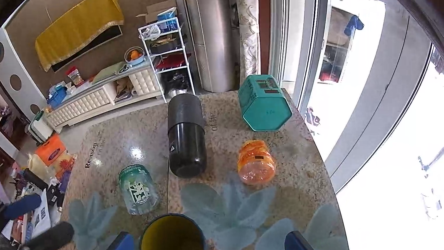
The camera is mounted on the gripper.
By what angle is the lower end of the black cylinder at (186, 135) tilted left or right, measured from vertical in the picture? Right by 5°
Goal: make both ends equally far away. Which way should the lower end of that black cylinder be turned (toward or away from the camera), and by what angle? Turn it away from the camera by 38°
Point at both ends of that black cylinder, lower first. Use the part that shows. (190, 177) and (183, 93)
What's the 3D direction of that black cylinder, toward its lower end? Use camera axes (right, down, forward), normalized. x=0.17, y=0.78, z=-0.60
